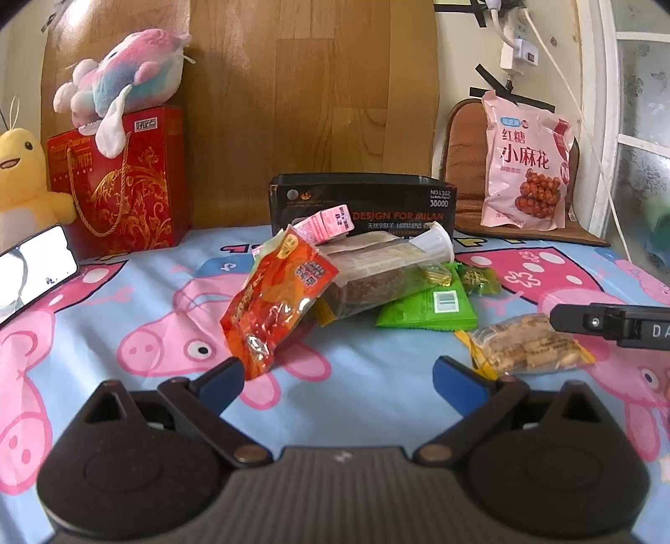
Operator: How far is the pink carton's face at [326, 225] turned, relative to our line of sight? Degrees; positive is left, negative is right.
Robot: 9
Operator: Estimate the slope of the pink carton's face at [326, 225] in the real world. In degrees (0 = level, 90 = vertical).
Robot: 61°.
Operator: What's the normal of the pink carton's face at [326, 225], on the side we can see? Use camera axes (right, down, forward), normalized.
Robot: (-0.12, -0.05, -0.99)
